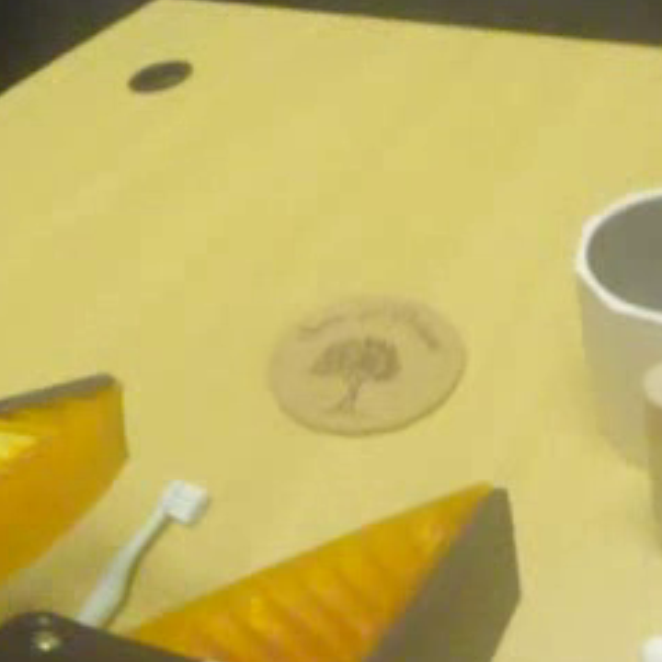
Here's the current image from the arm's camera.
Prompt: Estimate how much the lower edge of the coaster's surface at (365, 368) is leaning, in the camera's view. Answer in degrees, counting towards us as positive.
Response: 41

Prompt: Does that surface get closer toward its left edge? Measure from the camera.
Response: No.

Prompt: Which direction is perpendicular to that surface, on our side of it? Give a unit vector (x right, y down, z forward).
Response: x=-0.25, y=-0.67, z=-0.70

